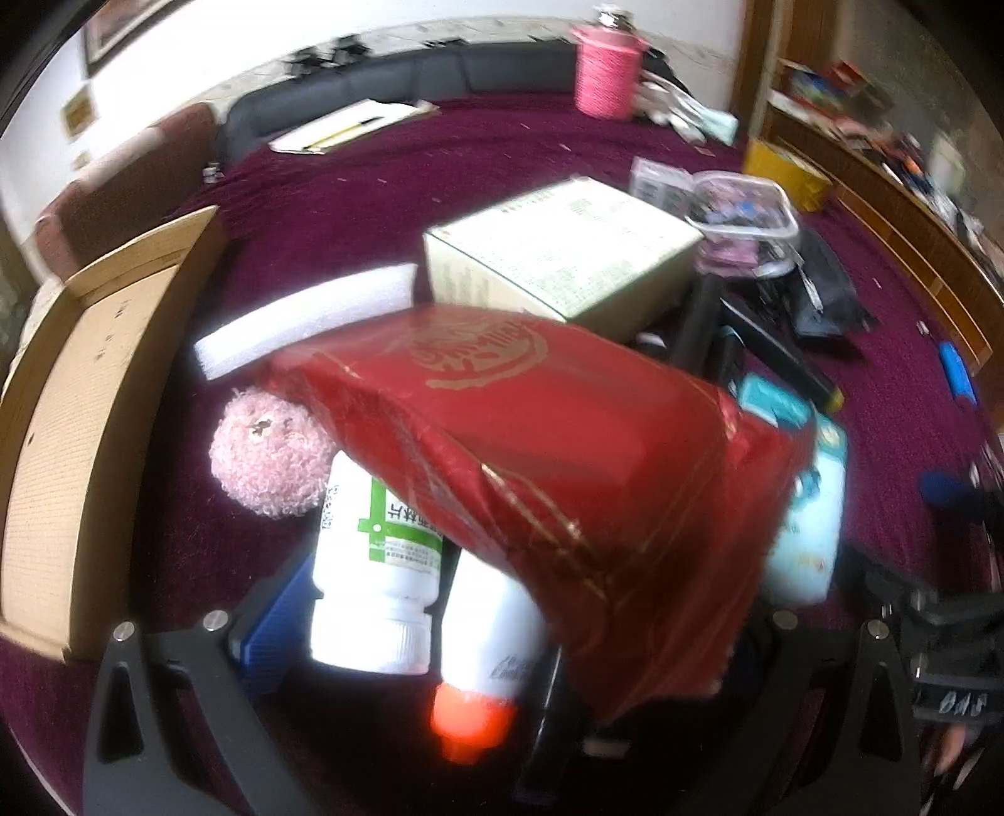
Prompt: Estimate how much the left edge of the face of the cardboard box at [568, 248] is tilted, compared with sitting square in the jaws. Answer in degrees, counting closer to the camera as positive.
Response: 0

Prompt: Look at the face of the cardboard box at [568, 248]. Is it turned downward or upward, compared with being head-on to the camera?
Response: upward

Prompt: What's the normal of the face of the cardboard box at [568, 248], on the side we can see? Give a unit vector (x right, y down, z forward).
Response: x=0.02, y=-0.54, z=-0.84

